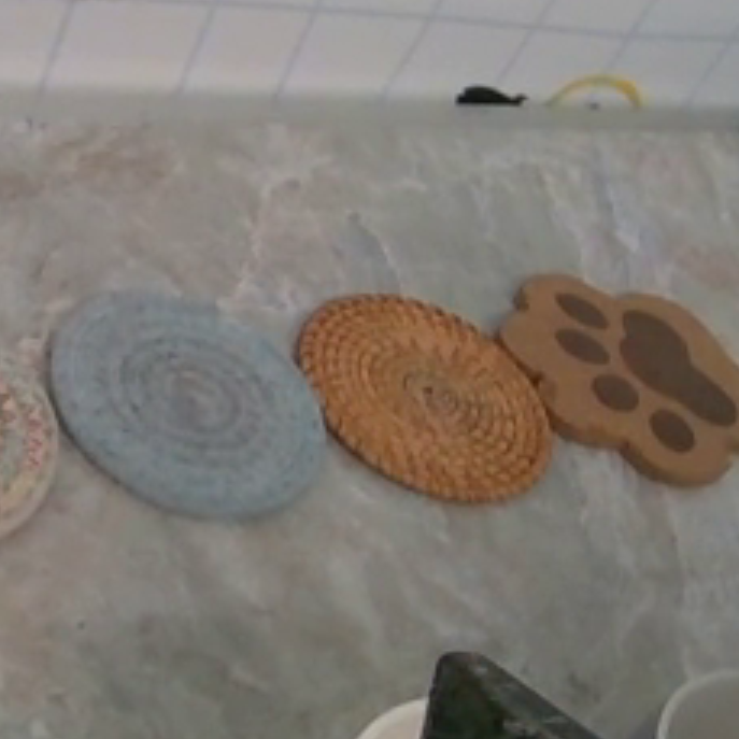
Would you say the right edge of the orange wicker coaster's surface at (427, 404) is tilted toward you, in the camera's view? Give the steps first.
Normal (right, down, forward): [0.42, -0.65, -0.63]
Result: No.
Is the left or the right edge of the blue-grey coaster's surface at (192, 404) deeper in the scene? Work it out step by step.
Normal (right, down, forward): [0.41, -0.66, -0.63]
Result: Right.
